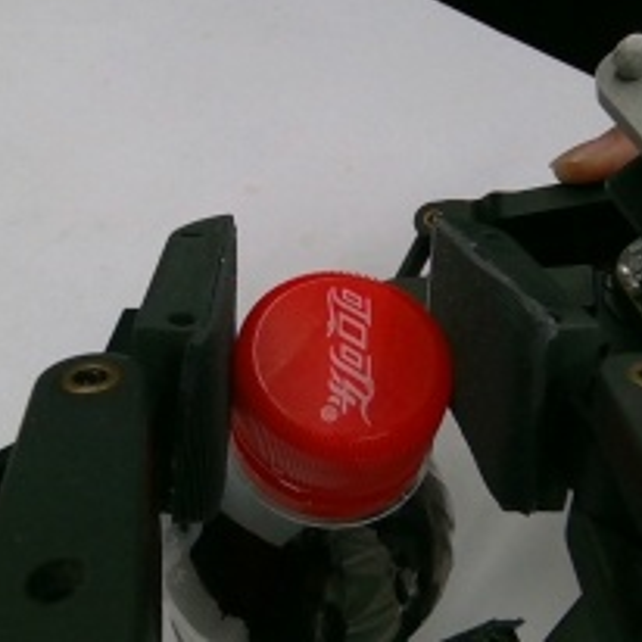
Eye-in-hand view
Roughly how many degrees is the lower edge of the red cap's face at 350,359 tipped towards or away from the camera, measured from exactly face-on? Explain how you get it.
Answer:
Normal (right, down, forward): x=0.11, y=-0.49, z=-0.87
Result: 26° towards the camera
